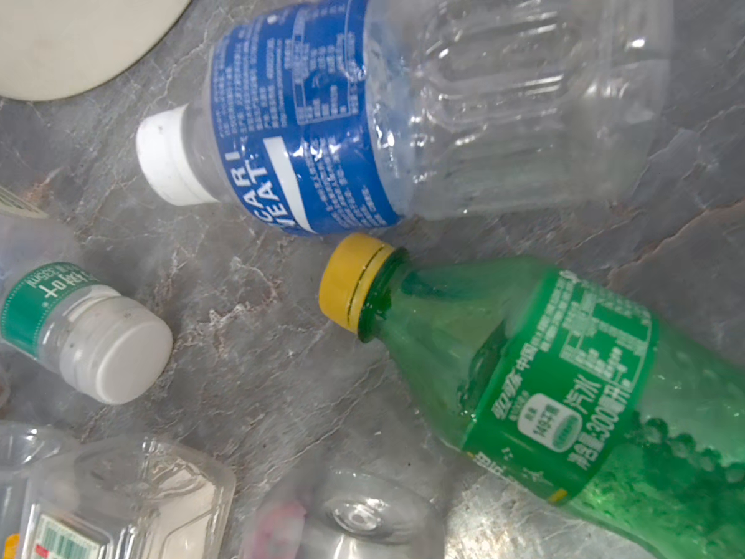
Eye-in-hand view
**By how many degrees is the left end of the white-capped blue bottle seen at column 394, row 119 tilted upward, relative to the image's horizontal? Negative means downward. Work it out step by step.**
Ends: left column 134, row 144; right column 665, row 93
Result: -5

